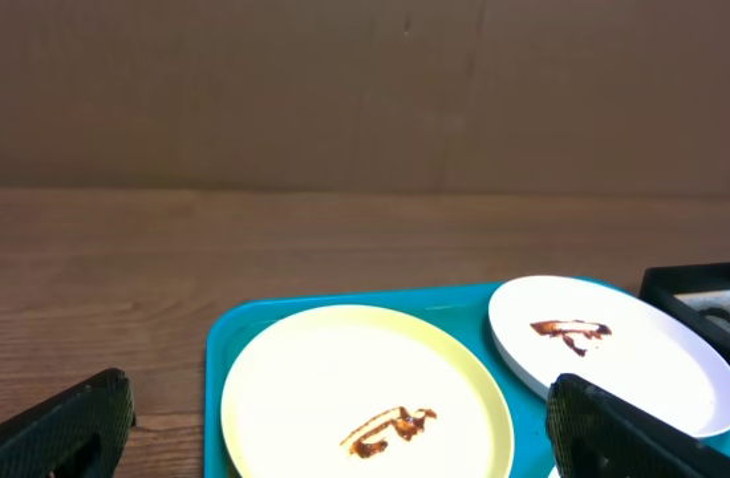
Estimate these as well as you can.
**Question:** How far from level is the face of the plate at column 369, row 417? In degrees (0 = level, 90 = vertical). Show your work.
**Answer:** Normal (right, down, forward): (0.13, -0.86, -0.50)
Up: (0.11, -0.88, -0.47)
Result: 2°

